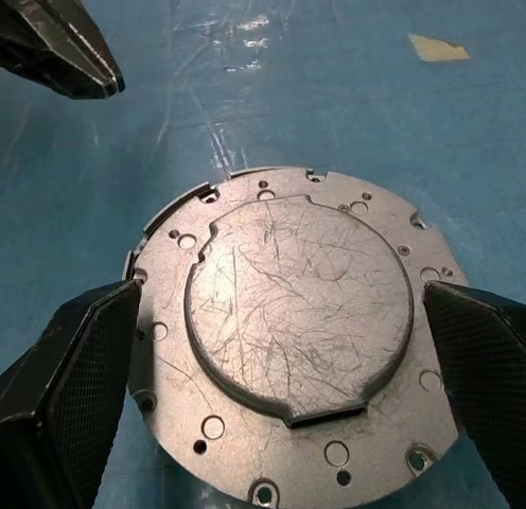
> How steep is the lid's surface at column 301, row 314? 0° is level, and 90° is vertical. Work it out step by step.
Normal (right, down, forward): [0.00, -0.55, -0.84]
Up: [-0.08, -0.55, -0.83]
Result: 5°
